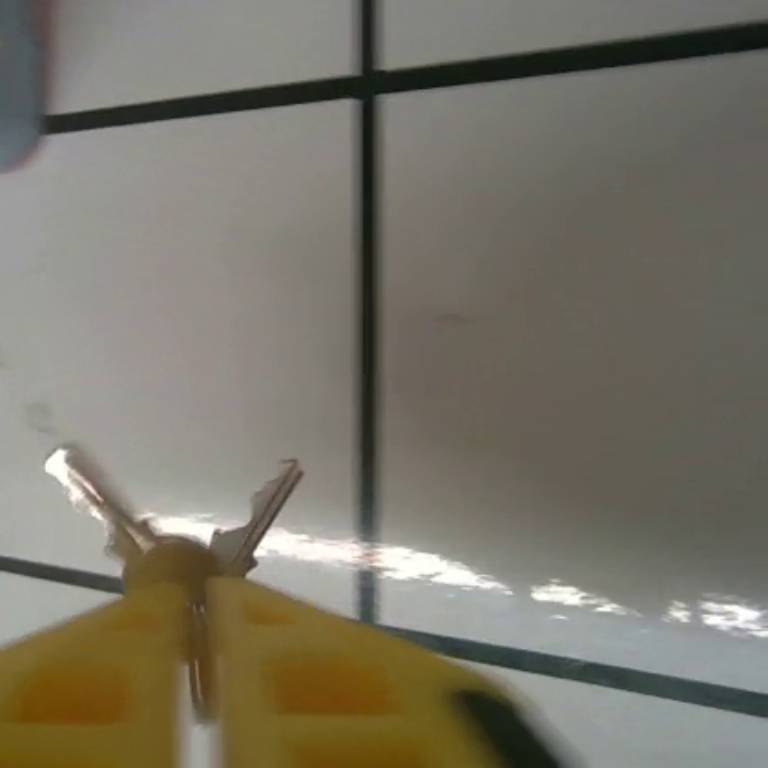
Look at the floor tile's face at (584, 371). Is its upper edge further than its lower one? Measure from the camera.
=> no
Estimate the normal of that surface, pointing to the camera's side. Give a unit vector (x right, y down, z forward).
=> [-0.16, 0.16, -0.97]
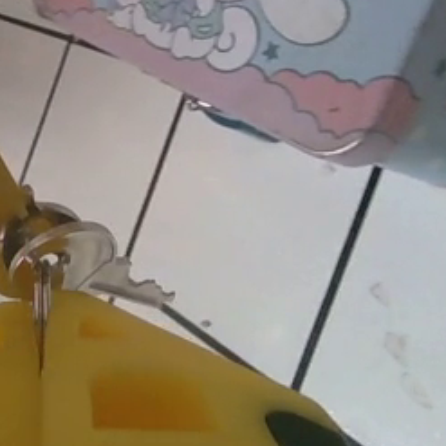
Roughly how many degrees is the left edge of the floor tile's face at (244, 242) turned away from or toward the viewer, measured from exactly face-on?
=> away by 36 deg
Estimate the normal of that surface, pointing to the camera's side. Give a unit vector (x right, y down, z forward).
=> [-0.61, -0.11, -0.78]
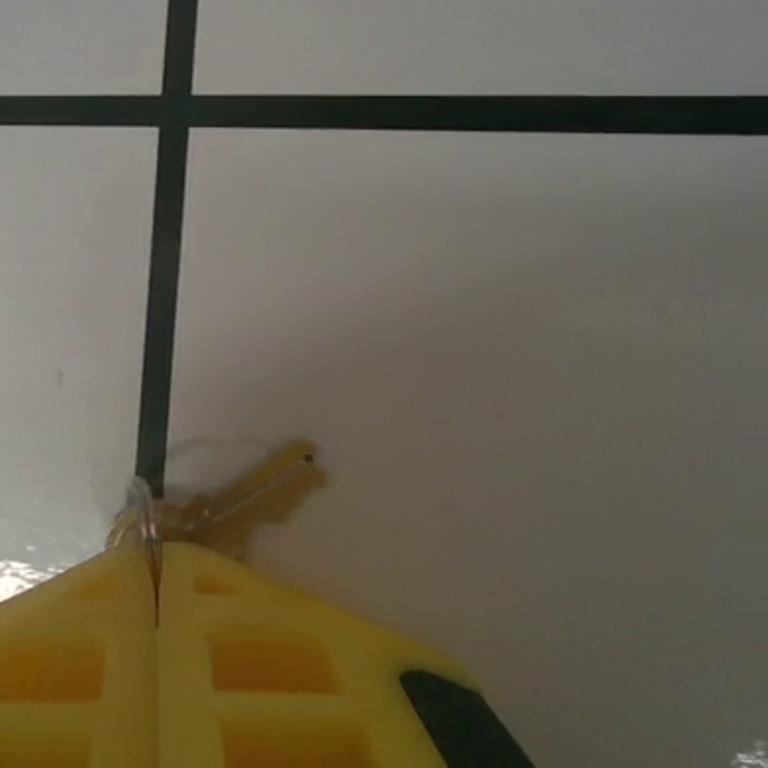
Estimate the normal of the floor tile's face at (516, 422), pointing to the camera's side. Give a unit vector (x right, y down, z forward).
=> [-0.02, 0.13, -0.99]
